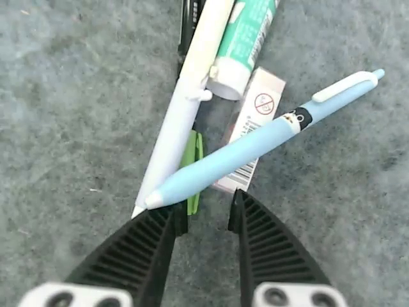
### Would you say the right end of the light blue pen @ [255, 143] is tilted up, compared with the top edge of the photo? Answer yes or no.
yes

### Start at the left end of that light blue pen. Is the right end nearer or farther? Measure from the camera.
farther

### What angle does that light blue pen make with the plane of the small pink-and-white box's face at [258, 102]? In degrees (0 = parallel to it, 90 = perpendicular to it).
3 degrees

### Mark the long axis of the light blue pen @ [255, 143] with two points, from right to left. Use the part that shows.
[383, 69] and [145, 207]

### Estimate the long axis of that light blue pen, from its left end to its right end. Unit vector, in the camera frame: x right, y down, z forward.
(0.85, -0.47, 0.24)

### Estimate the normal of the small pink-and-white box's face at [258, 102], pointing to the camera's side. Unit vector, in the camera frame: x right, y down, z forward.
(0.17, -0.09, -0.98)

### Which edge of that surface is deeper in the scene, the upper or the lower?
the upper edge

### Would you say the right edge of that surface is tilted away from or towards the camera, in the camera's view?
away from the camera

